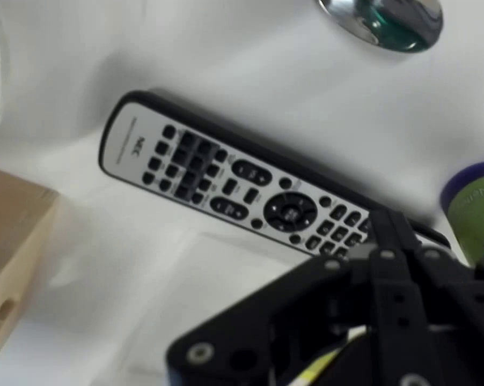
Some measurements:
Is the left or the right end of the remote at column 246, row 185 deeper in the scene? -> the right end
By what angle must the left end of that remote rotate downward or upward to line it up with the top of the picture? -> turn it 23° downward
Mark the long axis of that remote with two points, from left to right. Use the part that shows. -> column 106, row 125 and column 370, row 239
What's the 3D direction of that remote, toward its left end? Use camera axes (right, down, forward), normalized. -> [-0.90, -0.39, -0.20]
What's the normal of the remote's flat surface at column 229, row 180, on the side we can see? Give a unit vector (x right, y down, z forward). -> [-0.07, 0.58, -0.81]
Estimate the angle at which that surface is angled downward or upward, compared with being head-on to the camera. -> 34° downward
